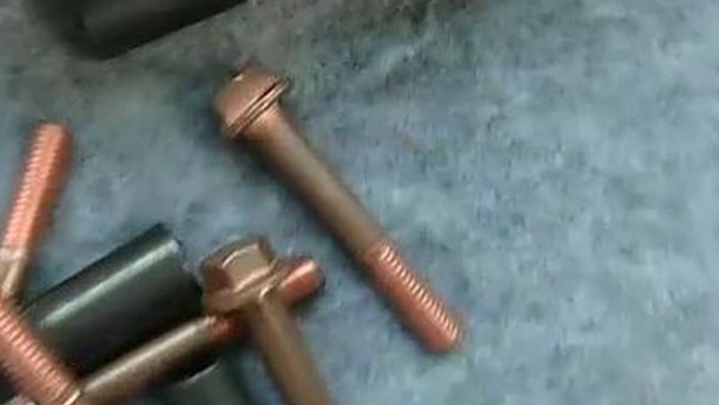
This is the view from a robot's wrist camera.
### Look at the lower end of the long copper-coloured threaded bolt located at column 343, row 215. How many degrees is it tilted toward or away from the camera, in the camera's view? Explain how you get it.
Ends: lower column 455, row 345; upper column 228, row 81
Axis, upper to lower (right, down, forward): (0.65, 0.75, 0.11)
Result: 6° away

